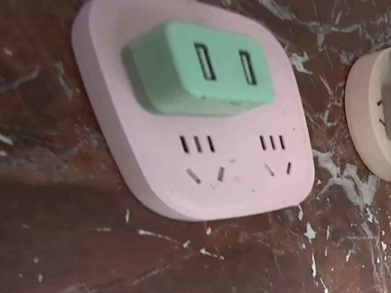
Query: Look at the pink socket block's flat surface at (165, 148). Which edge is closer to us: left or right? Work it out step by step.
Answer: Normal (right, down, forward): x=0.41, y=-0.15, z=-0.90
Result: left
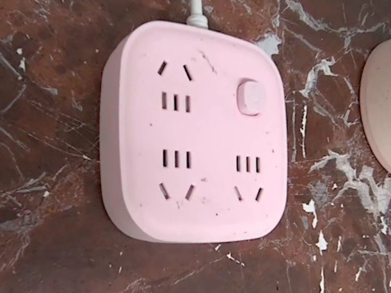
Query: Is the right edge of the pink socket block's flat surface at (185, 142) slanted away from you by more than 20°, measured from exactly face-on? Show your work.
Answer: Normal (right, down, forward): x=0.53, y=-0.16, z=-0.84
Result: yep
